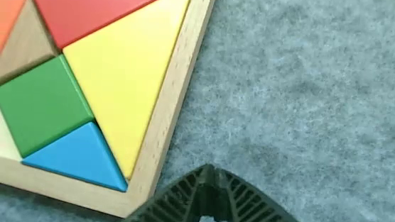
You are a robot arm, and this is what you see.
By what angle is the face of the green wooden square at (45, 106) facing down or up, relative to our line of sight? 15 degrees up
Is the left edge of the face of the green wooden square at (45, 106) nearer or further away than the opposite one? Further away
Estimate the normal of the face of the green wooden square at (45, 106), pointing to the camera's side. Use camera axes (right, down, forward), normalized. x=-0.12, y=-0.22, z=-0.97
